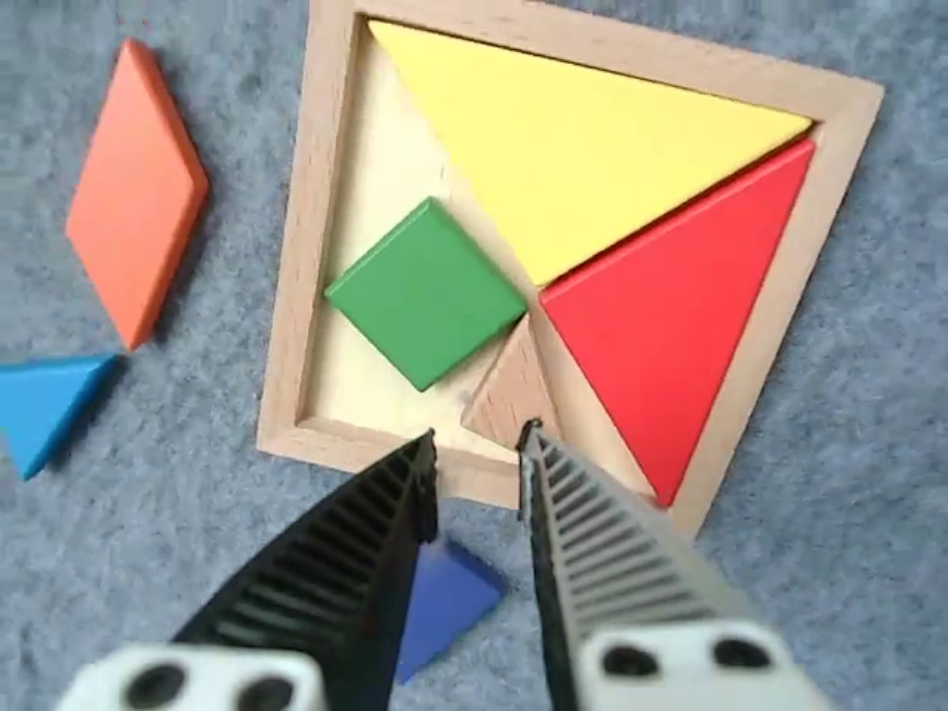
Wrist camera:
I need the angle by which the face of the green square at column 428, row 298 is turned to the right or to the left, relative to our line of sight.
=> 7° left
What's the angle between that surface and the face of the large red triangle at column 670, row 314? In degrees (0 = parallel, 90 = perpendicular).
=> 2°
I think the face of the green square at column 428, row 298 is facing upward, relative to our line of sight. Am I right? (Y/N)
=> N
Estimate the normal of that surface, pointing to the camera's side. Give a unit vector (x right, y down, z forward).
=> [-0.05, 0.35, -0.94]
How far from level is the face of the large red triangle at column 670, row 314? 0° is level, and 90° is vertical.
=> 2°
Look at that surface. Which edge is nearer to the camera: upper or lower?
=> Upper
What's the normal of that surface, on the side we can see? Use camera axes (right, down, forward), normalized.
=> [-0.03, 0.38, -0.93]
